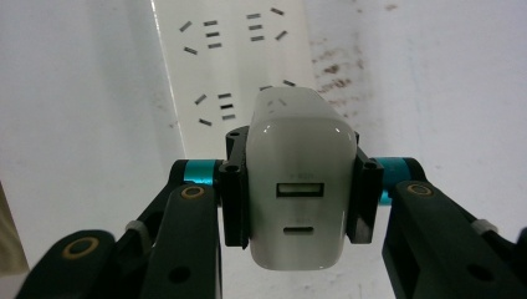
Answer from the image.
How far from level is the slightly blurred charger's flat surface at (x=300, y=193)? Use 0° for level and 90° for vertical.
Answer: 12 degrees
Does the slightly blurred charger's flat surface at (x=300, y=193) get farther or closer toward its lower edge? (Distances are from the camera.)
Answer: farther
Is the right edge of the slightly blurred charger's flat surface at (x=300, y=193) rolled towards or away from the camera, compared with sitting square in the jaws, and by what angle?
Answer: 0 degrees
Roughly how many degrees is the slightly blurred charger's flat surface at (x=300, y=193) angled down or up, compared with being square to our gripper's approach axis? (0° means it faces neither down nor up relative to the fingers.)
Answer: down by 1 degree
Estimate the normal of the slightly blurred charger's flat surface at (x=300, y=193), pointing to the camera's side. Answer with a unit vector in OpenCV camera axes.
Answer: [0.01, 0.32, -0.95]
